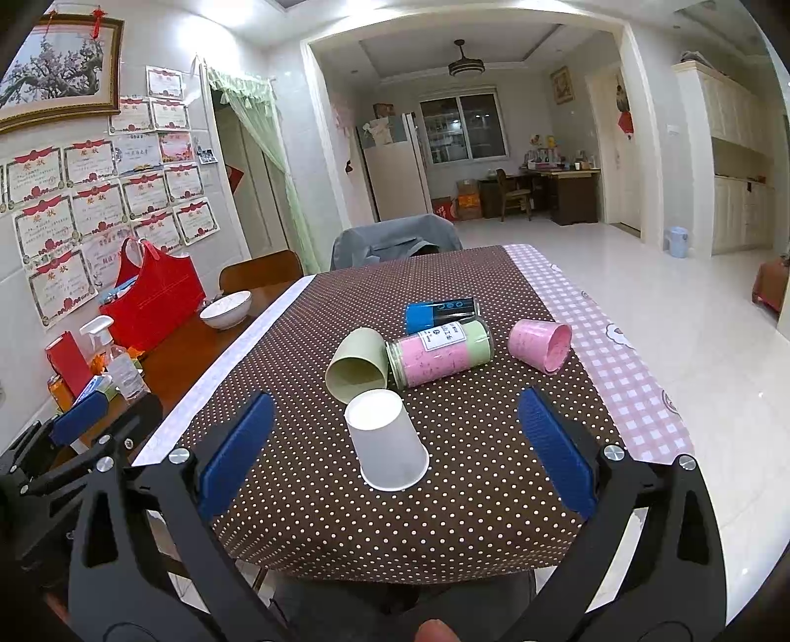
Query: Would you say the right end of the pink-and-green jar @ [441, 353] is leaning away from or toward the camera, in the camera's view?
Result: Away
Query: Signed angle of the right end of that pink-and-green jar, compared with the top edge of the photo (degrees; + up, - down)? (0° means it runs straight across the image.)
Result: 18
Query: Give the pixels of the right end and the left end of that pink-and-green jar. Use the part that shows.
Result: [490, 336] and [391, 368]
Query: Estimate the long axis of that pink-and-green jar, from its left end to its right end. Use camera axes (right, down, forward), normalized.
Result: (0.96, -0.28, 0.08)
